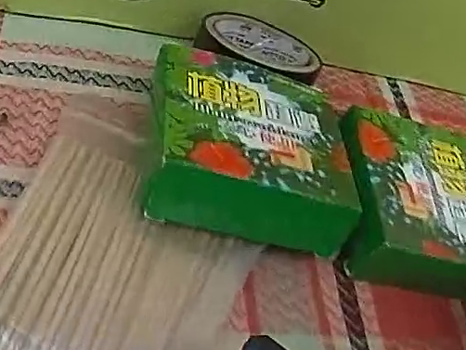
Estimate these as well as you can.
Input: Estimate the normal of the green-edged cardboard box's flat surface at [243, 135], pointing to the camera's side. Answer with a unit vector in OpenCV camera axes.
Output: (0.36, -0.71, -0.60)
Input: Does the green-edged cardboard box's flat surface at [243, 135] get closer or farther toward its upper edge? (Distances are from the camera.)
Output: farther
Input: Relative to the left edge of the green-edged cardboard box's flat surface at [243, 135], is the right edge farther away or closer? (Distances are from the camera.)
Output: farther away
